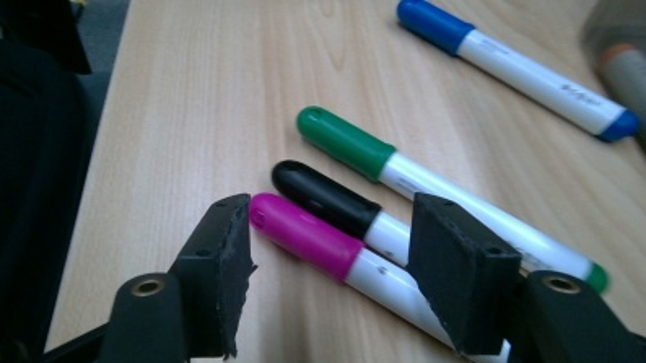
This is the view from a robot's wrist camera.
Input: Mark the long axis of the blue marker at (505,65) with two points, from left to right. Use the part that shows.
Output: (397,7) and (633,133)
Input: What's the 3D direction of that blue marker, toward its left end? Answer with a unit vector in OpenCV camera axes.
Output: x=-0.73, y=-0.60, z=0.33
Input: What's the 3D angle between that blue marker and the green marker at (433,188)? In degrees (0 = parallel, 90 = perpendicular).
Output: 11 degrees
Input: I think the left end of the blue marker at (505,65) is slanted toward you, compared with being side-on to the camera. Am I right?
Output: No
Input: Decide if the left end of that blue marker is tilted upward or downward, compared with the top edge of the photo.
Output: Up
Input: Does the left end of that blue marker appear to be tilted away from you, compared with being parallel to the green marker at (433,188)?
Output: Yes
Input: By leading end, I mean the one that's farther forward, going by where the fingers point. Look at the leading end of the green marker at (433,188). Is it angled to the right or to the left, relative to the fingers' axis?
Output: Left
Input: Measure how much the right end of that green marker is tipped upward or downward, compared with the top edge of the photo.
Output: 28 degrees down
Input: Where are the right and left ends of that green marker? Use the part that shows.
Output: (610,282) and (298,116)
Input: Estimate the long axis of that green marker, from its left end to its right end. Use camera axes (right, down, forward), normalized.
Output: x=0.84, y=0.49, z=-0.24
